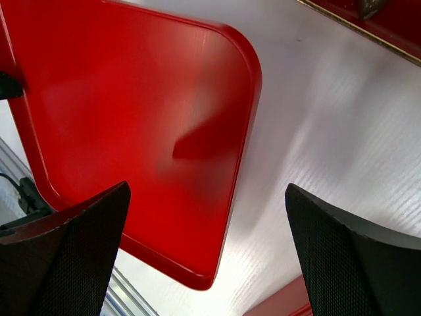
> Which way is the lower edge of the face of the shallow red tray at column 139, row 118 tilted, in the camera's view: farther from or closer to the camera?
farther
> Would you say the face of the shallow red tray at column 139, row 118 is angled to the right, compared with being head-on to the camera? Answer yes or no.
no
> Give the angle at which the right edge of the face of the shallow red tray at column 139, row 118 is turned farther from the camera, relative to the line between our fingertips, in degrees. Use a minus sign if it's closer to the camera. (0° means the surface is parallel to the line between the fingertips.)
-26
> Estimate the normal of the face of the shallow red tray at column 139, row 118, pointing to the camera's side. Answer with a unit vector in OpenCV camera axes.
[-0.44, 0.42, -0.80]
